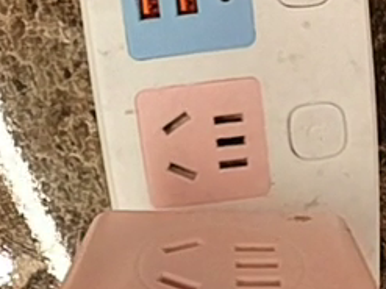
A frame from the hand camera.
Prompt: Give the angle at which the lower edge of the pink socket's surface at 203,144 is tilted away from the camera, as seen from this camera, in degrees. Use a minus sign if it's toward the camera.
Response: 13

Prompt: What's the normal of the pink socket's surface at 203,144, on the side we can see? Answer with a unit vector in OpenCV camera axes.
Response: [-0.01, 0.23, -0.97]

